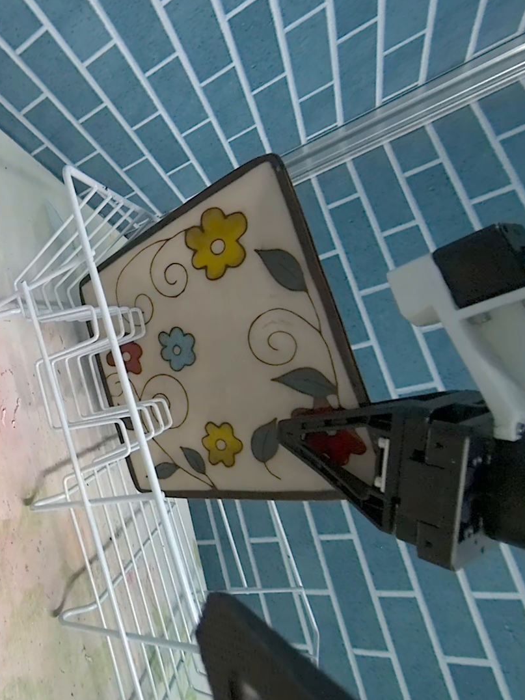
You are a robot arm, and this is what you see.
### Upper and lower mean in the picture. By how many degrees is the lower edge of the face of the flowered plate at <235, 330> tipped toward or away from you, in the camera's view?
9 degrees away from me.

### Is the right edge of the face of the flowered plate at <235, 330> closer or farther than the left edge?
Closer.

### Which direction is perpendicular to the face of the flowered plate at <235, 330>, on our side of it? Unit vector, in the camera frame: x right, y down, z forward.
(-0.35, 0.18, -0.92)

